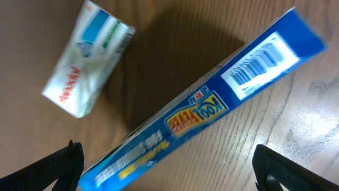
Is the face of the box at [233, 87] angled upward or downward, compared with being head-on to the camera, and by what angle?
4 deg down
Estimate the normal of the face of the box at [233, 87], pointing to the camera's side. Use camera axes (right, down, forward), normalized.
[-0.19, 0.12, -0.97]
